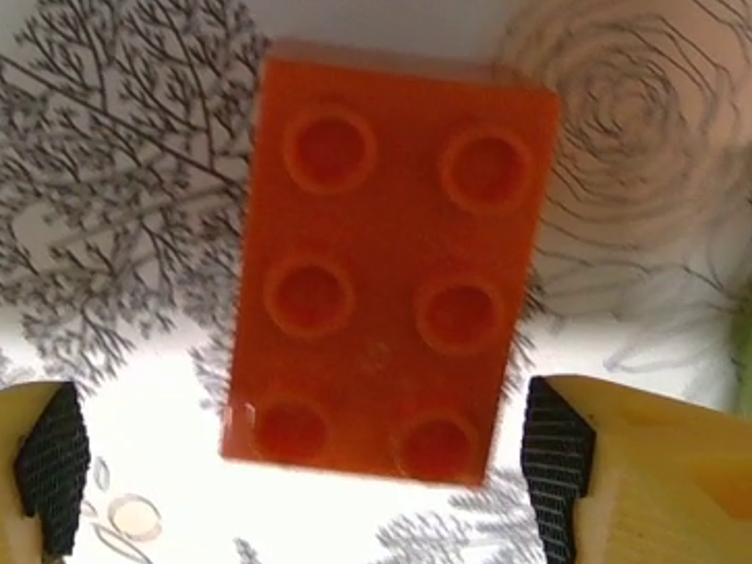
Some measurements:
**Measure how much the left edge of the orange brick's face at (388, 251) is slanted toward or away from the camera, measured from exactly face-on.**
5 degrees toward

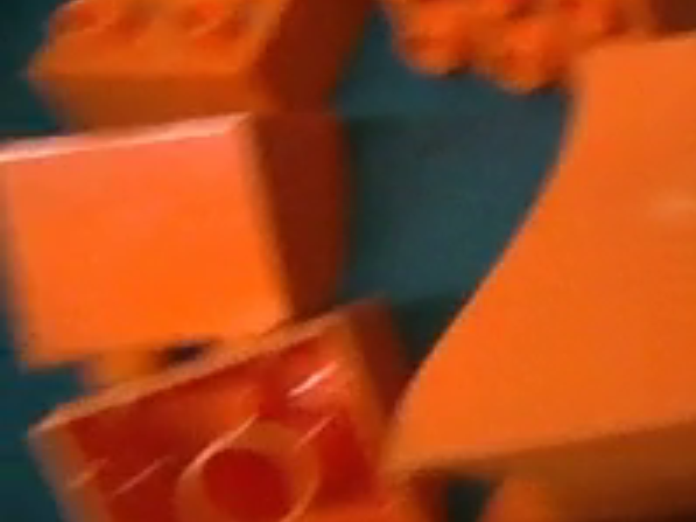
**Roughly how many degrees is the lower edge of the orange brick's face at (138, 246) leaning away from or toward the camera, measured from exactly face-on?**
7 degrees away

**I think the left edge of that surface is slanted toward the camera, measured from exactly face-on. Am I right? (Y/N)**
N

